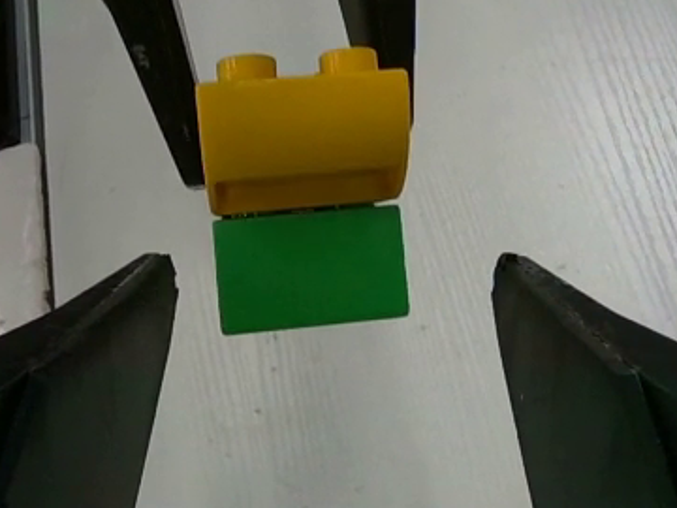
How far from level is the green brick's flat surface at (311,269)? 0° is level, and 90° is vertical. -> 33°
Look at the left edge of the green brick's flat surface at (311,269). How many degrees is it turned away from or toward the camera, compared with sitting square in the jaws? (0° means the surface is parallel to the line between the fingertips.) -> toward by 7°
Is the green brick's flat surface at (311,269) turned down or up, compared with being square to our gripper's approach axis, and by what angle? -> up by 45°
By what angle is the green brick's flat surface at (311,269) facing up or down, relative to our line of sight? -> down by 12°
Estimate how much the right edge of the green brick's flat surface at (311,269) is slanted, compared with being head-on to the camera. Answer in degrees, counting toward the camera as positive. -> -5
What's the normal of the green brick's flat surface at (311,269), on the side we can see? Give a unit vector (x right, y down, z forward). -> (0.11, 0.19, -0.98)
